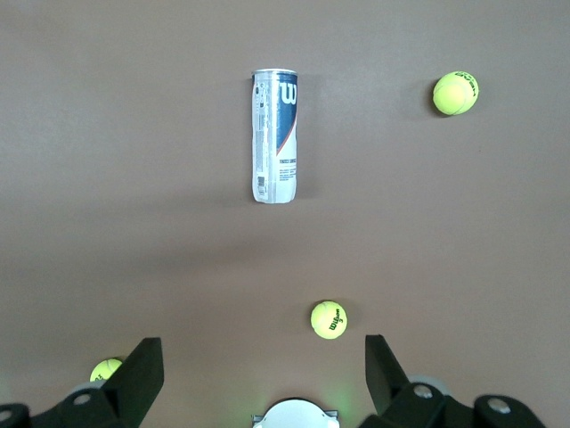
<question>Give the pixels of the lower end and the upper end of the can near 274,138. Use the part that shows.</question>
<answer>274,203 and 274,68</answer>
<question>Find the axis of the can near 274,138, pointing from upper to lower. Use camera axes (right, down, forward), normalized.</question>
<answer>x=-0.01, y=0.97, z=0.25</answer>
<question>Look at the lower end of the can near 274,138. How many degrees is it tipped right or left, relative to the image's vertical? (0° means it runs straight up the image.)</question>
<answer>0°</answer>
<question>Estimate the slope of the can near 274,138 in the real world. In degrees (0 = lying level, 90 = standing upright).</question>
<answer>1°</answer>
